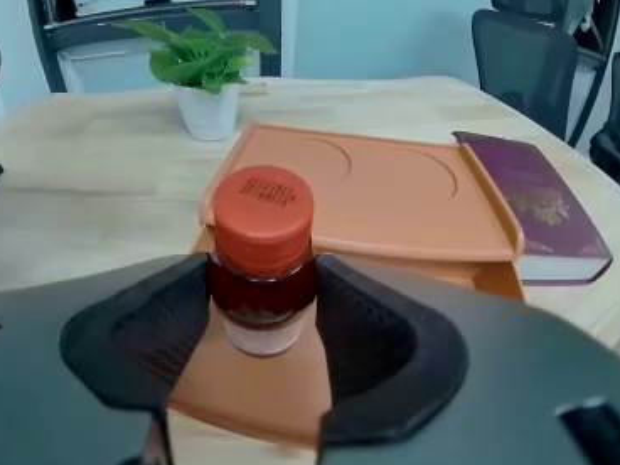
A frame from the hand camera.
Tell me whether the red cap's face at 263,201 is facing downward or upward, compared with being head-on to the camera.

up

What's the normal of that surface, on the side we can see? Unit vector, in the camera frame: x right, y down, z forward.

(0.09, -0.55, -0.83)

